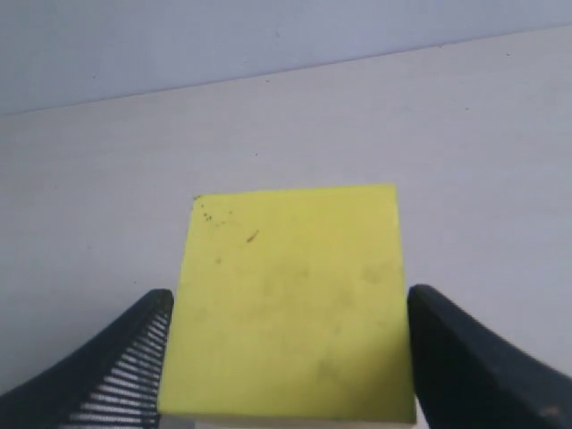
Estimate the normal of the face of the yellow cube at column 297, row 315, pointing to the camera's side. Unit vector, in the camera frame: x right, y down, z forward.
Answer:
[-0.19, -0.49, -0.85]
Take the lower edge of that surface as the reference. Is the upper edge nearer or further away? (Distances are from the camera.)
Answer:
further away
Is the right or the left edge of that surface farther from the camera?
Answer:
left
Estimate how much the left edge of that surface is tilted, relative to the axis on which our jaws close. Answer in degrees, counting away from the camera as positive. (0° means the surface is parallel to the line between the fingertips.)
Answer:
13
